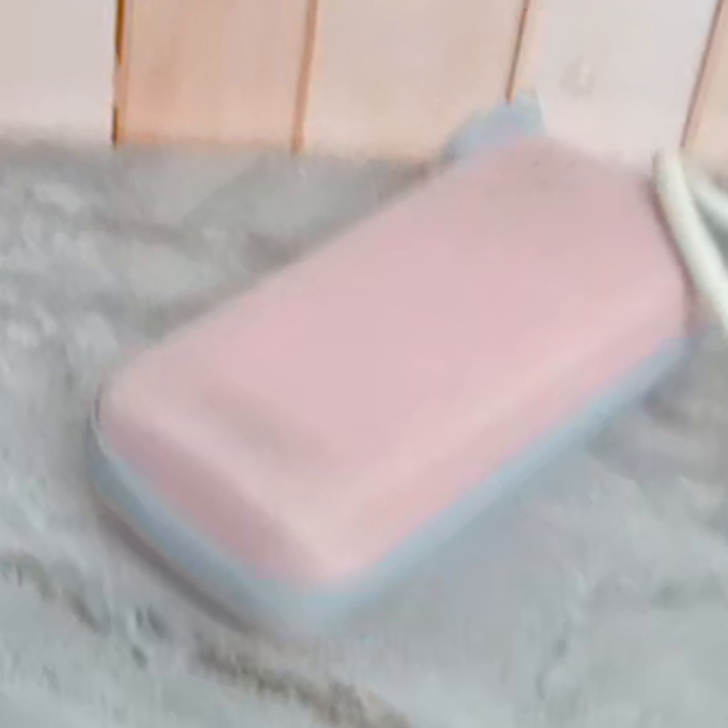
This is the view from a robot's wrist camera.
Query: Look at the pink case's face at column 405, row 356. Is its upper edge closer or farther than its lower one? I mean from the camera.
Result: farther
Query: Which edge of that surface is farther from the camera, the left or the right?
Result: right
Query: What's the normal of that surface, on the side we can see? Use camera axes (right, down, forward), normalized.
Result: [0.27, -0.68, -0.68]
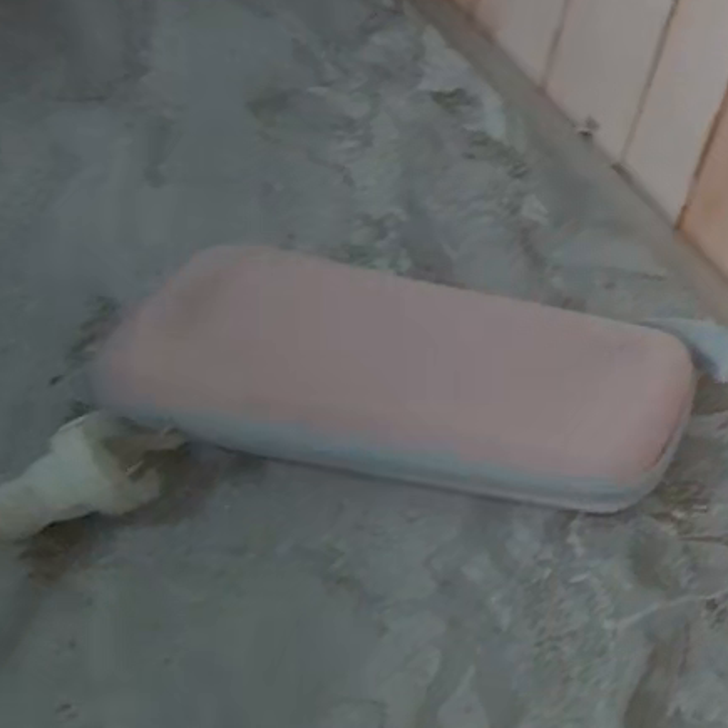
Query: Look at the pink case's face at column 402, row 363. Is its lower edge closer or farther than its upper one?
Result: closer
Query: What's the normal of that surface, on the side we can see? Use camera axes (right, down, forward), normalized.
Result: [0.00, -0.57, -0.82]
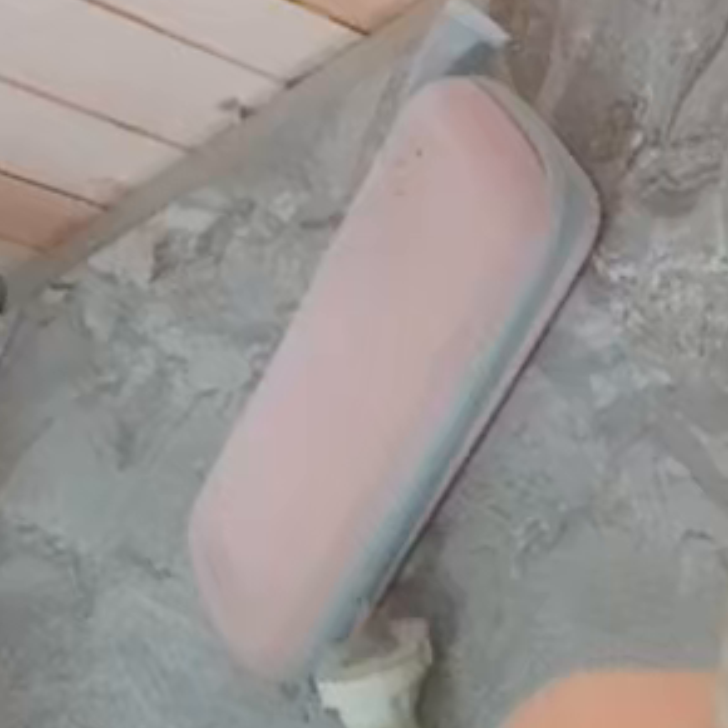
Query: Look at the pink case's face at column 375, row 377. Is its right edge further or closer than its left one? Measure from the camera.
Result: closer
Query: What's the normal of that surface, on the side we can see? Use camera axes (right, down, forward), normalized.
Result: [-0.72, -0.10, -0.69]
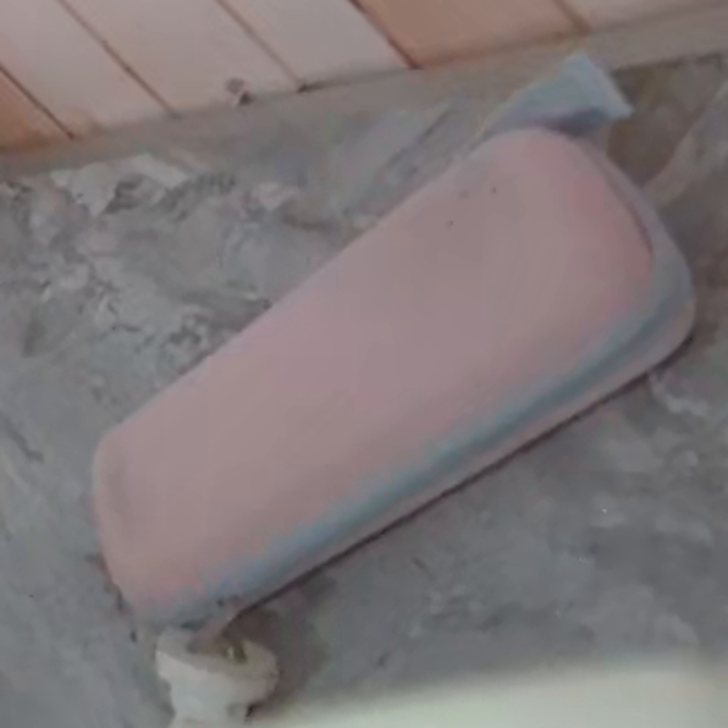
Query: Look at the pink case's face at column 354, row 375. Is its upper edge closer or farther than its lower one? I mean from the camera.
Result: farther
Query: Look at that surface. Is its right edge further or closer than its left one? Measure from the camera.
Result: closer
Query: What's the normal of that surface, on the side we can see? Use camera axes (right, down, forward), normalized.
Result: [-0.49, -0.37, -0.79]
